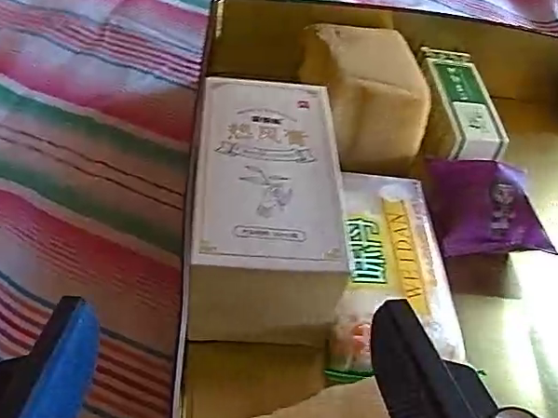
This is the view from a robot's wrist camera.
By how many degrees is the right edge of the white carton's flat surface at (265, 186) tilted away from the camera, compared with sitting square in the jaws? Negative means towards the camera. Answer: 5
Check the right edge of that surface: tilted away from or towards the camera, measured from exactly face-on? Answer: Away
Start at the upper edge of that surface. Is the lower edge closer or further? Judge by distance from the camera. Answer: Closer
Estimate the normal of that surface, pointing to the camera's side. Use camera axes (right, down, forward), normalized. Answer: x=0.16, y=-0.64, z=-0.75
